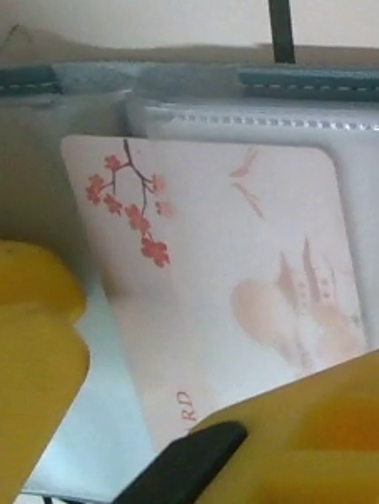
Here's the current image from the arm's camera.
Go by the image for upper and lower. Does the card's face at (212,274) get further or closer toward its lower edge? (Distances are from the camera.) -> Further.
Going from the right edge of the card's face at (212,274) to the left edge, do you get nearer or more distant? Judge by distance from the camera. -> More distant.
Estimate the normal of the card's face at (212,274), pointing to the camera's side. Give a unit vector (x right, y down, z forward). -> [-0.64, 0.48, -0.60]
